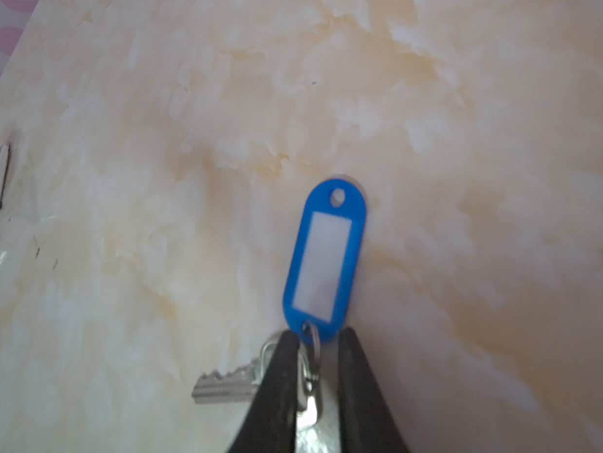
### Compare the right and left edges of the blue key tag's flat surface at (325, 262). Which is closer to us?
Right

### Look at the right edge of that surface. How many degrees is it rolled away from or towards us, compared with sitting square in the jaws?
28 deg towards

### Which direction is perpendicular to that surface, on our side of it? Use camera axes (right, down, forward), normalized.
(-0.50, -0.15, -0.85)

